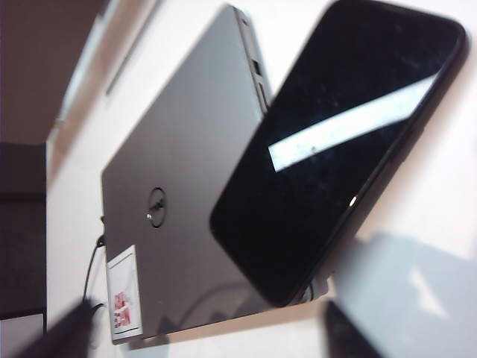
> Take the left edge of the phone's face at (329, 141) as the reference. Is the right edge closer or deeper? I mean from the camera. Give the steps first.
Normal (right, down, forward): x=-0.69, y=-0.15, z=-0.71
Result: closer
